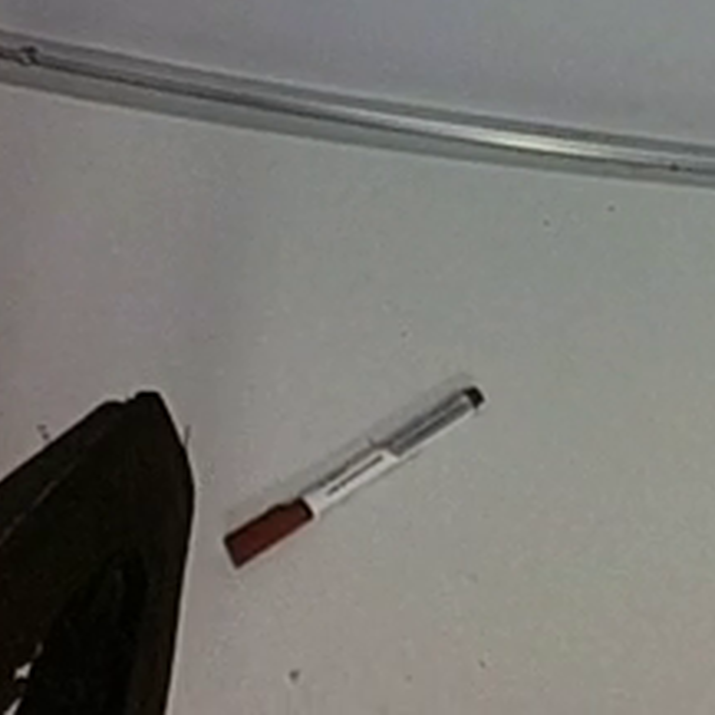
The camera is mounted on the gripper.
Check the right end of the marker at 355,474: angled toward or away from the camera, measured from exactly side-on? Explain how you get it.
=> Ends: right 479,390; left 228,554
Axis, left to right (right, down, forward): [0.78, -0.48, 0.40]
Result: away
